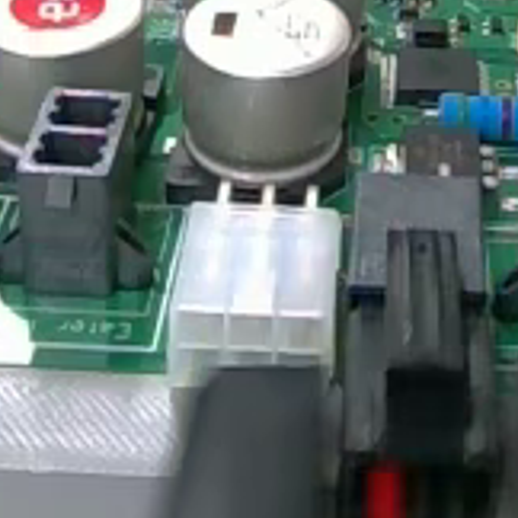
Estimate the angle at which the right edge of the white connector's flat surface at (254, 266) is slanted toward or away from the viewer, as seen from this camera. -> 4 degrees away from the viewer
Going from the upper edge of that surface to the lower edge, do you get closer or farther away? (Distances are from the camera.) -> Closer
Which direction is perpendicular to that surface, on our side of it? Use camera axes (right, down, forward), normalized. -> x=0.05, y=-0.64, z=-0.77
